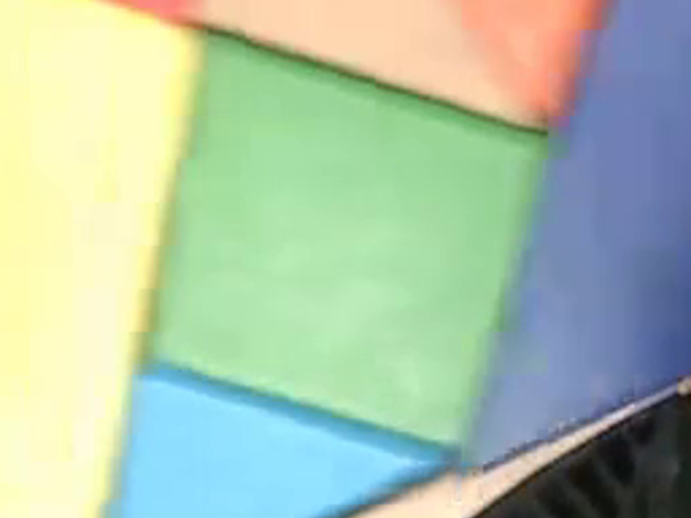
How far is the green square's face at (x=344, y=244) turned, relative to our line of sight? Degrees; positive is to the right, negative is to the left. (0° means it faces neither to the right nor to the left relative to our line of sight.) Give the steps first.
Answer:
Normal (right, down, forward): (-0.39, 0.26, -0.88)
Result: -24
